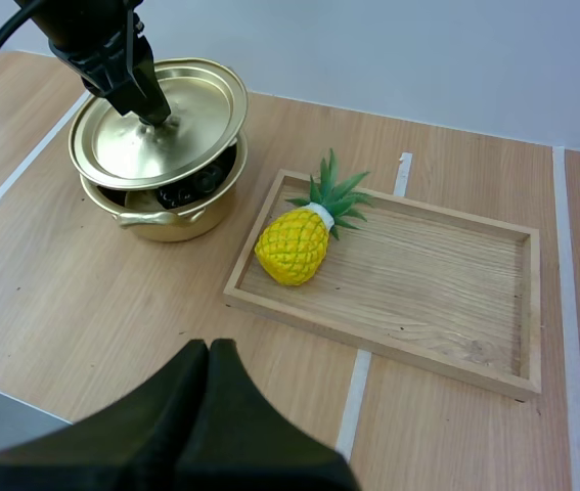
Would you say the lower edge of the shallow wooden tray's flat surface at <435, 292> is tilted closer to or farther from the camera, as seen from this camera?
Closer
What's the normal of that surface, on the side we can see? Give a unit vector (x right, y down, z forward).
x=0.01, y=-0.54, z=-0.84
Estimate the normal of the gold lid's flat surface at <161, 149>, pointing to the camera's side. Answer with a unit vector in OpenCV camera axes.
x=-0.04, y=-0.51, z=-0.86
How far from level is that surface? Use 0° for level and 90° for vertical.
4 deg
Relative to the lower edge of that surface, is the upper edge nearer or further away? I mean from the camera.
Further away
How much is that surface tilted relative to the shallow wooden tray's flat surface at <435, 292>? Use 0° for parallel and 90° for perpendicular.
4 deg
